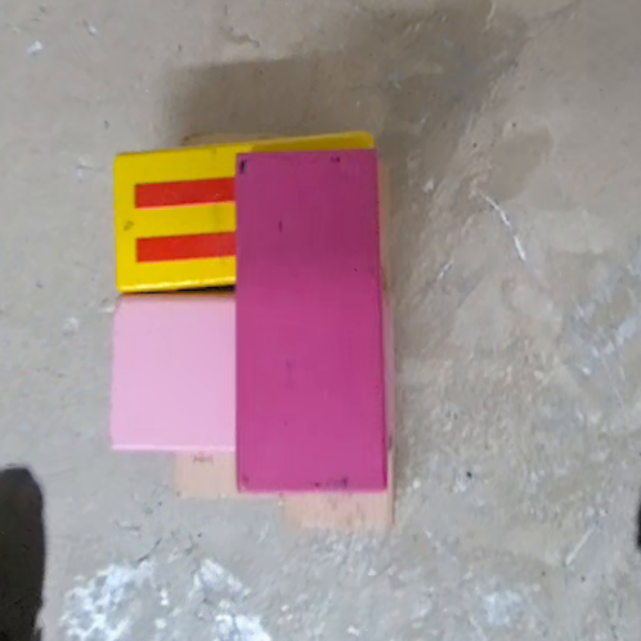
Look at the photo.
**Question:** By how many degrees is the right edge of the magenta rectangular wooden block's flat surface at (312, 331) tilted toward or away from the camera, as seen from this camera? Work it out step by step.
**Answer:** Normal (right, down, forward): [-0.11, 0.11, -0.99]
Result: Toward by 7 degrees

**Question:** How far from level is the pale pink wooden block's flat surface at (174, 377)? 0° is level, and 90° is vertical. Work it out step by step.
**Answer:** Normal (right, down, forward): [-0.14, 0.12, -0.98]
Up: [-0.08, 0.12, -0.99]
Result: 3 degrees

